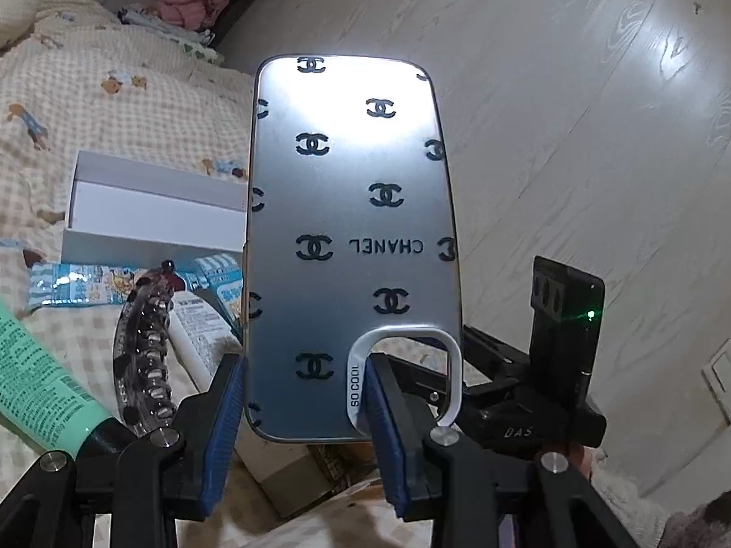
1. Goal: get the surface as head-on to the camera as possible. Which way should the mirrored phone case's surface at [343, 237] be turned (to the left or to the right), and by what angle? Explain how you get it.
Normal (right, down, forward): [0.14, -0.17, -0.98]
Result: turn it 5 deg left
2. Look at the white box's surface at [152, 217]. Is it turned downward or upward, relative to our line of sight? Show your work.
Normal (right, down, forward): [0.51, -0.78, -0.37]
Result: up
